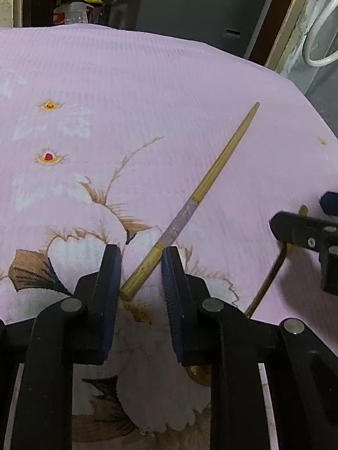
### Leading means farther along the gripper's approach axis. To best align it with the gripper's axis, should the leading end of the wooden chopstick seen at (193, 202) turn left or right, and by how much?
Turn it left by 38 degrees.

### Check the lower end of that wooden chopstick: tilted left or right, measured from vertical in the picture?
Left.

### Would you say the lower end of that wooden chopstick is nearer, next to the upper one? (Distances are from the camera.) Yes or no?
Yes.

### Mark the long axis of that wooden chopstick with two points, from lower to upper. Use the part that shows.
(120, 299) and (259, 102)

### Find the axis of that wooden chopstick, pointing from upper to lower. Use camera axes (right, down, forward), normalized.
[-0.50, 0.67, -0.56]

